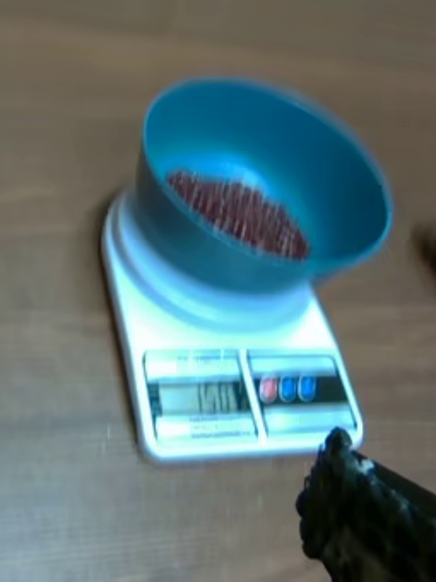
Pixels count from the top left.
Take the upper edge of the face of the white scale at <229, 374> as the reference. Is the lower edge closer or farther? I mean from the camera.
closer

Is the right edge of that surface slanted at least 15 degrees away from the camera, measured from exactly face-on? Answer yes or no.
yes

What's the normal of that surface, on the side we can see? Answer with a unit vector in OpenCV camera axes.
(0.45, -0.41, -0.79)

